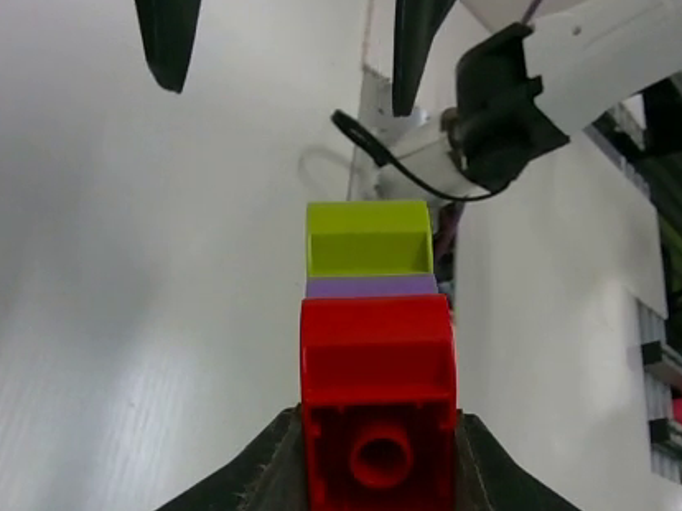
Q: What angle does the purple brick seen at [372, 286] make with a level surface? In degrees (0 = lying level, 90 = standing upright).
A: 35°
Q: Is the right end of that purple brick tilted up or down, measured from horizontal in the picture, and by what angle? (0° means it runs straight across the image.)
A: 2° up
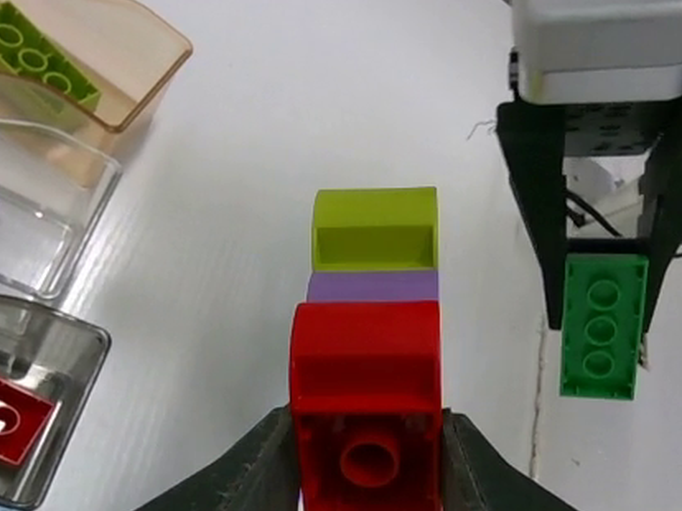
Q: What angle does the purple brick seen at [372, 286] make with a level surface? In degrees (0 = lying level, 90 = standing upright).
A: 36°
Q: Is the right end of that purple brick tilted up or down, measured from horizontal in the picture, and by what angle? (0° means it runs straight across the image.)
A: 1° up
